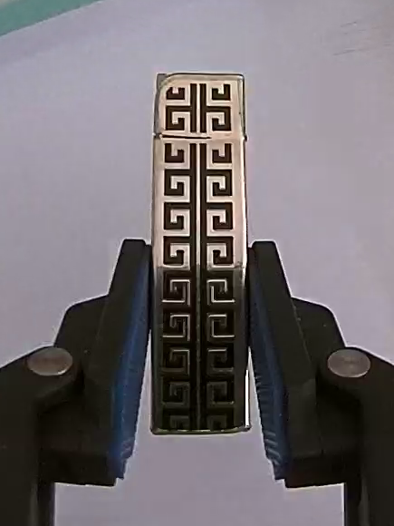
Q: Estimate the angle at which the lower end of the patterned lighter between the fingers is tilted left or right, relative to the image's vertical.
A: 0°
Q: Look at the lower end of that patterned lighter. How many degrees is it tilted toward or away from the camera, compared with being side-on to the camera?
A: 8° toward the camera
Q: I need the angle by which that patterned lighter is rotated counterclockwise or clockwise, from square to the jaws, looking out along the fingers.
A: 0°
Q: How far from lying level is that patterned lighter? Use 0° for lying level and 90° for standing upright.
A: 4°
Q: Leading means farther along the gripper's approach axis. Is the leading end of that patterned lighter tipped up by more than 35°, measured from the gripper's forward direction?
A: yes
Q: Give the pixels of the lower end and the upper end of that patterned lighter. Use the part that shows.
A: (x=200, y=433) and (x=198, y=74)
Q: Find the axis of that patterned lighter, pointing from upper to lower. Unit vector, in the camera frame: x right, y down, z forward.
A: x=0.00, y=0.99, z=-0.11
